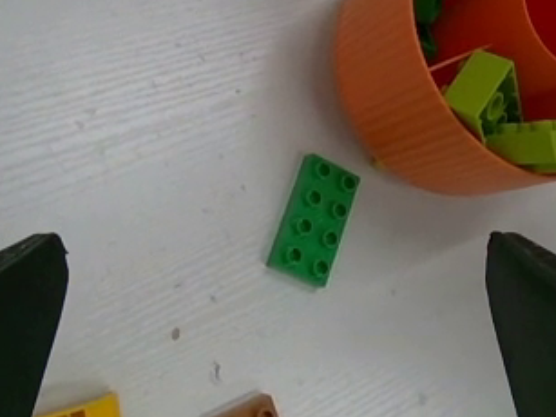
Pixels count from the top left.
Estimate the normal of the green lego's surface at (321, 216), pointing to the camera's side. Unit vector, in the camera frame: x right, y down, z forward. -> x=0.40, y=-0.15, z=-0.91
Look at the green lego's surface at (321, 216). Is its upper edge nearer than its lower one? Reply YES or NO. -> NO
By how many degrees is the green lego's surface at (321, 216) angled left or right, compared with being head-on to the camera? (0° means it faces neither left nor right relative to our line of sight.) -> Right by 27°
